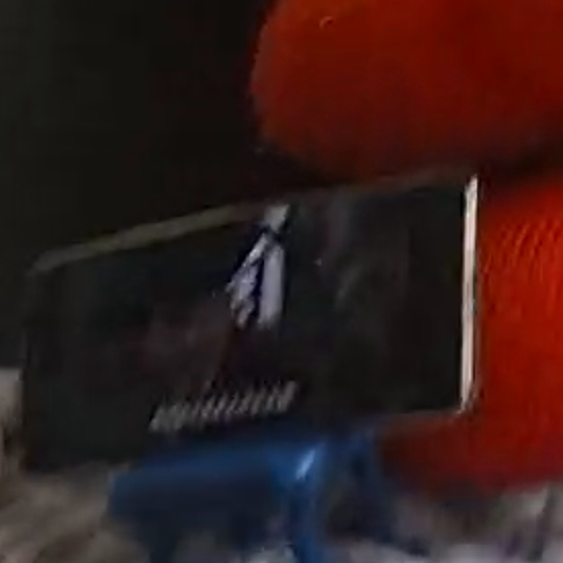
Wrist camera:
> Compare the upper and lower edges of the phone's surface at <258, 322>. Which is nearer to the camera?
lower
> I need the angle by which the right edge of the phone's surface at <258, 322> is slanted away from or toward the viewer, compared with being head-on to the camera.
toward by 31 deg
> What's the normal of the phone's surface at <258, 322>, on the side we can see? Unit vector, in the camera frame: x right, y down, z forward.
x=-0.49, y=-0.19, z=-0.85
